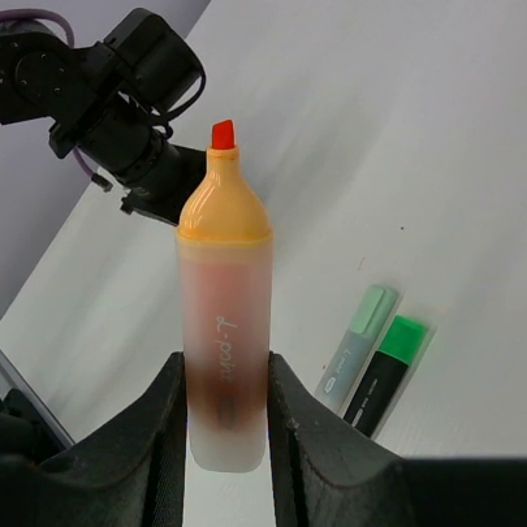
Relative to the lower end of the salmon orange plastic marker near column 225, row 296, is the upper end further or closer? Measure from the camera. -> closer
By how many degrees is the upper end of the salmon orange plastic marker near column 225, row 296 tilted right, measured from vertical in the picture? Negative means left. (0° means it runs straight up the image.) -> 0
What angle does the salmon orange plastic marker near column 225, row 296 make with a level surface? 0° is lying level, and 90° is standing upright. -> 41°
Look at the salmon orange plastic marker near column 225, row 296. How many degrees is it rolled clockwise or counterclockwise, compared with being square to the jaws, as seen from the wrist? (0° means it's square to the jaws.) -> 1° clockwise
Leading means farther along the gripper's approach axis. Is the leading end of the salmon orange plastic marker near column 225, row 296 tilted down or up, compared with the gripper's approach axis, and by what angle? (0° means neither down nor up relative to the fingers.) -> 64° up
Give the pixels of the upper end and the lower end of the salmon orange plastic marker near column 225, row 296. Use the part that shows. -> column 226, row 121 and column 224, row 471
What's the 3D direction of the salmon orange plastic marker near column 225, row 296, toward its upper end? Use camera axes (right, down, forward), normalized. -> x=0.04, y=-0.94, z=-0.34
